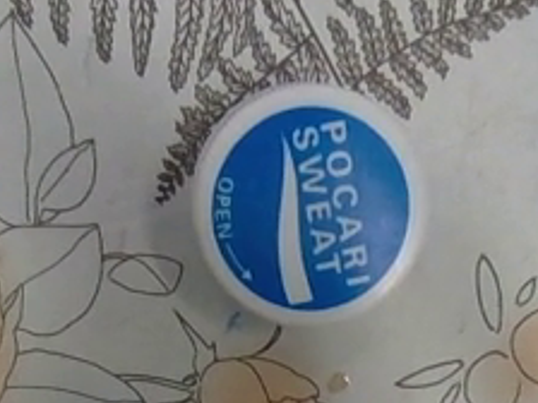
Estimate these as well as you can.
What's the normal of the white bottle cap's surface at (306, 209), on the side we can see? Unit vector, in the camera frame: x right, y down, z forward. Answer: (0.05, 0.05, -1.00)
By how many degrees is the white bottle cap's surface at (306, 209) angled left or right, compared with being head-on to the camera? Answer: right by 5 deg
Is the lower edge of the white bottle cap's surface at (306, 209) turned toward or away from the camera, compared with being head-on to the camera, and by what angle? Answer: away from the camera by 3 deg
